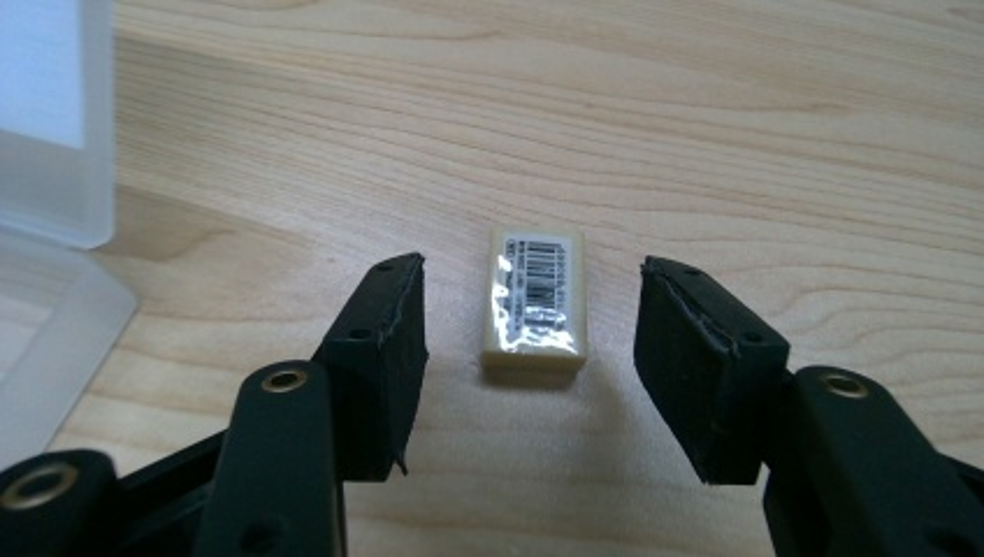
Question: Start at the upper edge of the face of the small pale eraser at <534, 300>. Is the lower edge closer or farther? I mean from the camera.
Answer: Closer.

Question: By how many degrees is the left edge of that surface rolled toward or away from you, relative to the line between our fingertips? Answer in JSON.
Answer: {"direction": "none", "degrees": 0}

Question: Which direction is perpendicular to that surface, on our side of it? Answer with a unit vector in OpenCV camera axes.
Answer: [0.02, -0.41, -0.91]

